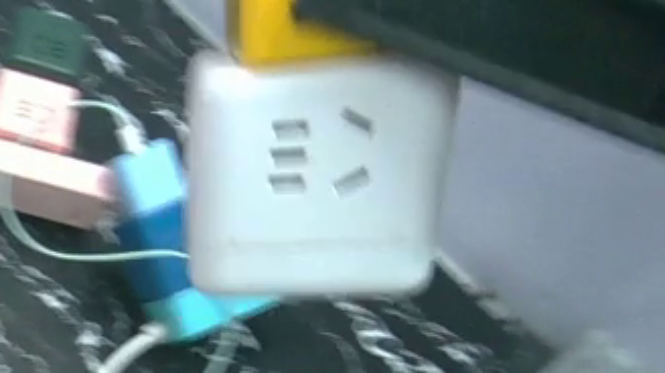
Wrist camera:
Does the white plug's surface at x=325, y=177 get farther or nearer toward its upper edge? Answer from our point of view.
nearer
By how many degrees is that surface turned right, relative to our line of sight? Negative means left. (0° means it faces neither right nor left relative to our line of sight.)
11
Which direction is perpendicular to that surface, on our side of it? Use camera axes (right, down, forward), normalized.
[0.20, 0.23, -0.95]
